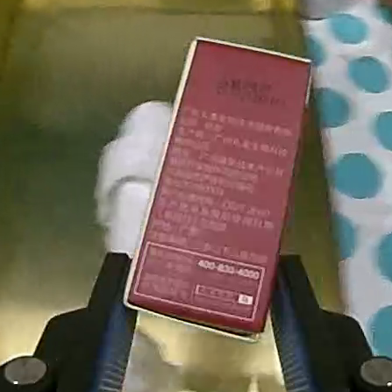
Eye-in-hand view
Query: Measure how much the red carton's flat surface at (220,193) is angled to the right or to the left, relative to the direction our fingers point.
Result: 2° left
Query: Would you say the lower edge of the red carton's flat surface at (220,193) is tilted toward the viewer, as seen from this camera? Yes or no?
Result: yes
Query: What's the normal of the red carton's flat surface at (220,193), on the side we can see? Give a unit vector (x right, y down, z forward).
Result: [-0.03, -0.25, -0.97]
